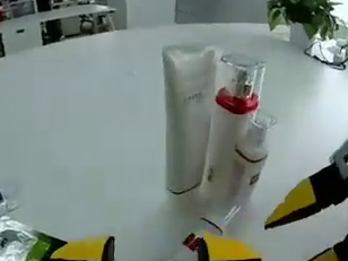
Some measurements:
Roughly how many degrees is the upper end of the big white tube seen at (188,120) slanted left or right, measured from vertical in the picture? right by 6 degrees
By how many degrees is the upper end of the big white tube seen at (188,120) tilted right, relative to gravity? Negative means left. 1
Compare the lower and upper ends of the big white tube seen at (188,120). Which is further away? the lower end
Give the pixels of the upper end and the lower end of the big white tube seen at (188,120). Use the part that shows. (194,45) and (179,194)
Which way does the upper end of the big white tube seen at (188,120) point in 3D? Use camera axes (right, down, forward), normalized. (0.06, -0.85, -0.52)
